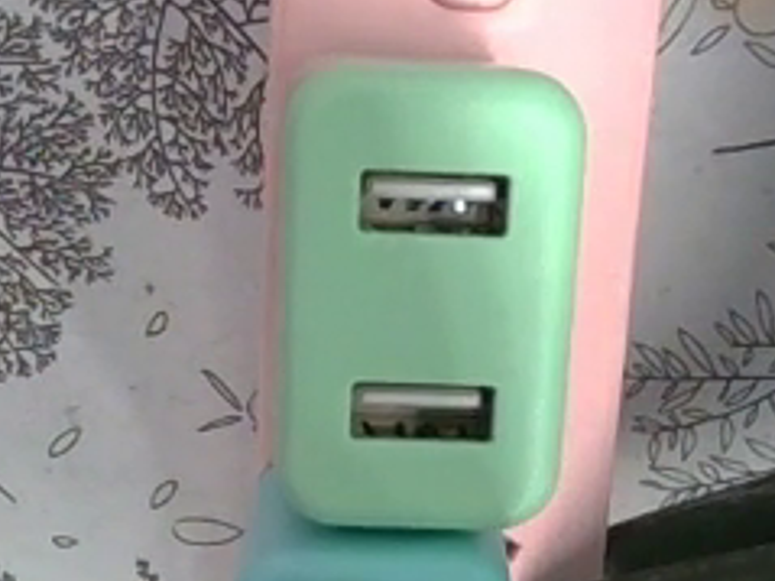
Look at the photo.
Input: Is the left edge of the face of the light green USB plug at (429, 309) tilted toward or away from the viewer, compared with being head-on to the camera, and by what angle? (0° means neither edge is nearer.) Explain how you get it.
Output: Normal (right, down, forward): [0.03, 0.15, -0.99]
Result: 3 deg toward the viewer
